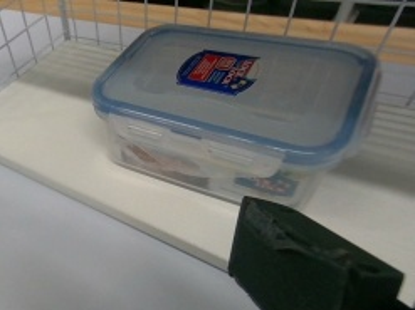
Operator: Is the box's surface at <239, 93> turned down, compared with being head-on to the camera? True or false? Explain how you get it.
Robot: Normal (right, down, forward): [0.08, -0.72, -0.69]
Result: false
